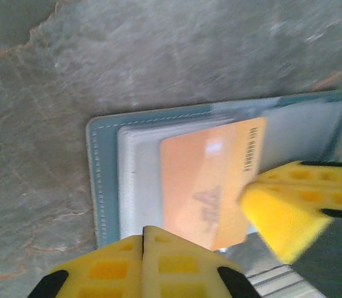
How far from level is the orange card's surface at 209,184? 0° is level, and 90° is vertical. 2°
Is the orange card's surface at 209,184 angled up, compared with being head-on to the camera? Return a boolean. False
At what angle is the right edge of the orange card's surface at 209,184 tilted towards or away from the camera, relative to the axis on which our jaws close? Away by 20°
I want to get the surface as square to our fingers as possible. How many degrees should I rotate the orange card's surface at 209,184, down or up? Turn it up by 2°
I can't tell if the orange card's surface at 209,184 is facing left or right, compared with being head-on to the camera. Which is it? Right
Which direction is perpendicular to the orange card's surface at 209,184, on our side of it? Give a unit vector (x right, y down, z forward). [0.43, 0.43, -0.80]
